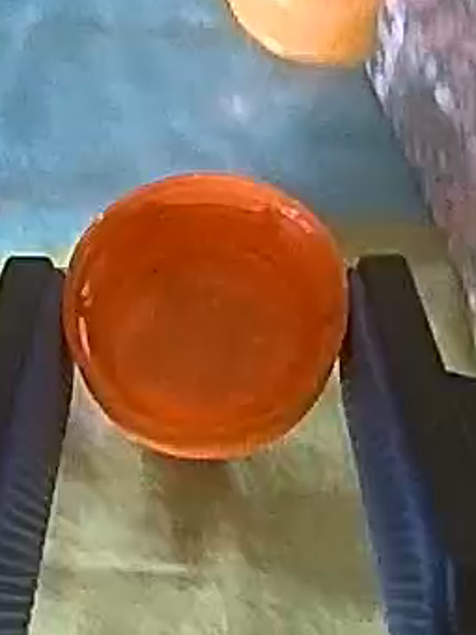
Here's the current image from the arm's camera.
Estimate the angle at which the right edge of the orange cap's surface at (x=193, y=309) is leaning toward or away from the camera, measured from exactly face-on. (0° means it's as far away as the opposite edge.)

Away from the camera by 4 degrees.

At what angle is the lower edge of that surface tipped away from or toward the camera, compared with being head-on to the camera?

Away from the camera by 3 degrees.

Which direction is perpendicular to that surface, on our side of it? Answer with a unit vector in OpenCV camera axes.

[0.11, 0.06, -0.99]

